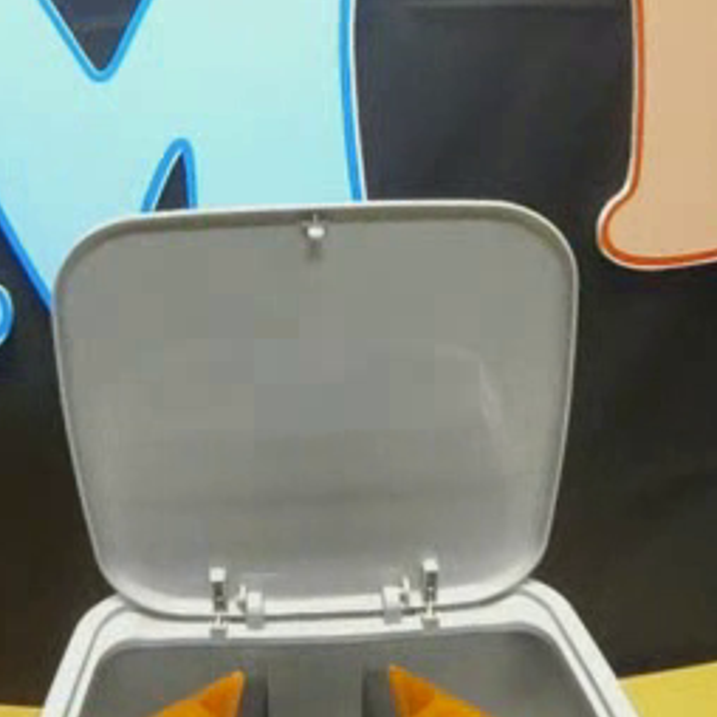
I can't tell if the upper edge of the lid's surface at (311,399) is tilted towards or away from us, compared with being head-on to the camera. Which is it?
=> towards us
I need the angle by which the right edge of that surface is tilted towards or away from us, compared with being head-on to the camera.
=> away from us by 1°
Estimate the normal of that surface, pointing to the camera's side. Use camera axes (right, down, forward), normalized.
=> (0.06, 0.40, -0.91)
